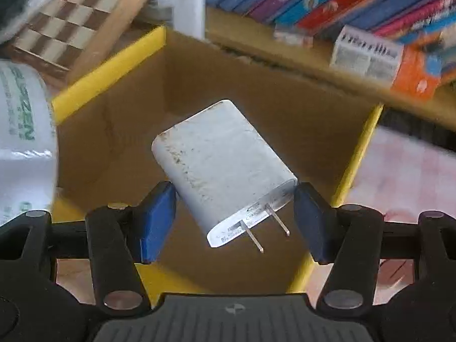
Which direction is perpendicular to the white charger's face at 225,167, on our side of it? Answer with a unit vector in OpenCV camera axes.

(-0.08, -0.45, -0.89)

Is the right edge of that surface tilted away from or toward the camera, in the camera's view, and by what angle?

6 deg toward the camera

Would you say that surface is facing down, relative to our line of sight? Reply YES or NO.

NO

